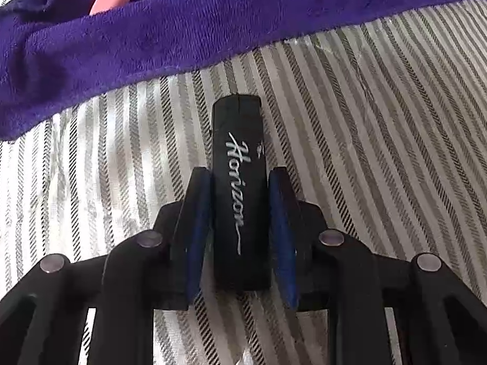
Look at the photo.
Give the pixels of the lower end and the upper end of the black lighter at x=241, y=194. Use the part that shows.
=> x=246, y=293 and x=236, y=94
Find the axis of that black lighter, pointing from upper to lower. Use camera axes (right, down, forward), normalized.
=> (0.05, 0.98, -0.21)
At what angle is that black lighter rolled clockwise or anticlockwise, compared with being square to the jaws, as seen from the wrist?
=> 4 degrees anticlockwise
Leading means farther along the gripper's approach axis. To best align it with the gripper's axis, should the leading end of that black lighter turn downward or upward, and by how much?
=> Turn it 47 degrees downward
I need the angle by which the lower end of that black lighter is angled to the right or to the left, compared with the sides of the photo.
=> 3 degrees to the right
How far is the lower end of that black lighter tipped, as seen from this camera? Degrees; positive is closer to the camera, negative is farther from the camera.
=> 11
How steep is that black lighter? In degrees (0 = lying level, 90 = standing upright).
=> 4 degrees
